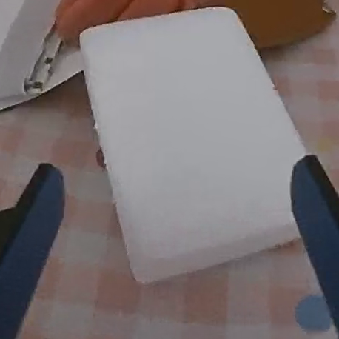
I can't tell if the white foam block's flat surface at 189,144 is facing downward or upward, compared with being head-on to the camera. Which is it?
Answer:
Up
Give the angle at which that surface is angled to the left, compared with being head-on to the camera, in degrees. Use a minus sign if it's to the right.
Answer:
-4
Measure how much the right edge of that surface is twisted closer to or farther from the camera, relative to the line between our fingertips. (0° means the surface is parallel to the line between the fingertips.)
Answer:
1 deg farther
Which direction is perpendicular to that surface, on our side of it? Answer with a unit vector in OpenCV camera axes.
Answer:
x=0.02, y=-0.41, z=-0.91
